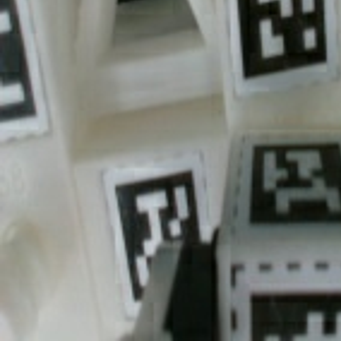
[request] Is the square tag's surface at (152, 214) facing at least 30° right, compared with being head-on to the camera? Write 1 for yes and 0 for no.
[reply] 0
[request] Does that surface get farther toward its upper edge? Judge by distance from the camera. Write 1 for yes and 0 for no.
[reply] 0
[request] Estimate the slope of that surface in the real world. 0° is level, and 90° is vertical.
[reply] 4°
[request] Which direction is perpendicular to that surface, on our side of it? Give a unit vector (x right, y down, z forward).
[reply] (-0.23, 0.40, -0.89)
